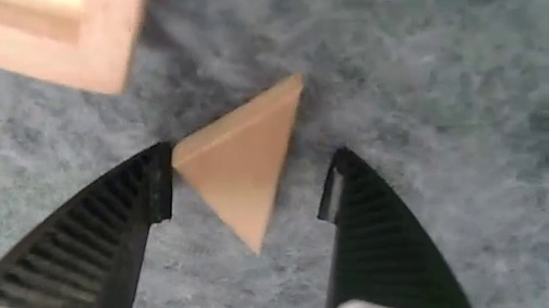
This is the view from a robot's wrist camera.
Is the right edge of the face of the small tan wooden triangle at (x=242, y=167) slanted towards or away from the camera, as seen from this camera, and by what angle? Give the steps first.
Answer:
Normal (right, down, forward): (0.09, 0.59, -0.80)
Result: 3 degrees away
